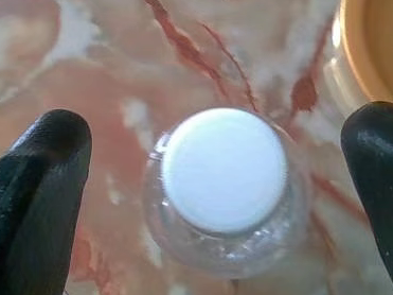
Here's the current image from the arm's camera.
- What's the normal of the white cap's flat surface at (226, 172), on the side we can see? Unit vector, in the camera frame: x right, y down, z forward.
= [-0.05, -0.33, -0.94]
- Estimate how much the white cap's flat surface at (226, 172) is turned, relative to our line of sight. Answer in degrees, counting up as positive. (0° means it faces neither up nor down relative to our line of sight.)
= 16
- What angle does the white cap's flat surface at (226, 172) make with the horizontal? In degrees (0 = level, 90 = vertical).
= 6 deg
